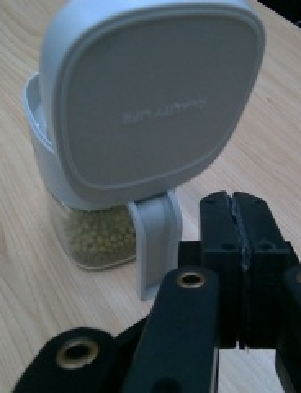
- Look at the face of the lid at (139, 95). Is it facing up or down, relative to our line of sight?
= down
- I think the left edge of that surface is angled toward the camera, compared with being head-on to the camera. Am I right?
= yes
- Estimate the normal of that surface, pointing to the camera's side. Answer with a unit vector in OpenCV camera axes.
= (0.41, 0.76, -0.50)
